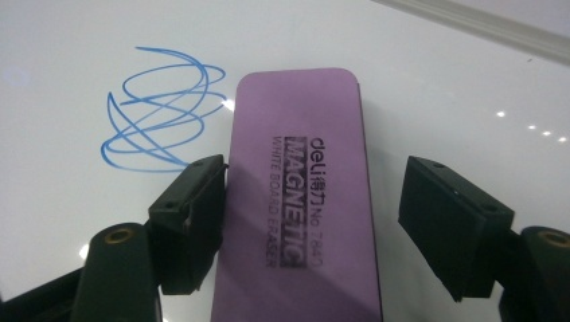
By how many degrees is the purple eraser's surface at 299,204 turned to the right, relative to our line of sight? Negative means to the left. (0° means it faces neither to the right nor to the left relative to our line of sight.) -6
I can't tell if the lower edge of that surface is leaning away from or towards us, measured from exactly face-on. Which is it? Towards us
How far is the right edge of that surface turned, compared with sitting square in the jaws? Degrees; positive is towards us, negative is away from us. 9
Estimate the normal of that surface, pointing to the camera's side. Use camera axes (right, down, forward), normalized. [-0.14, -0.38, -0.91]
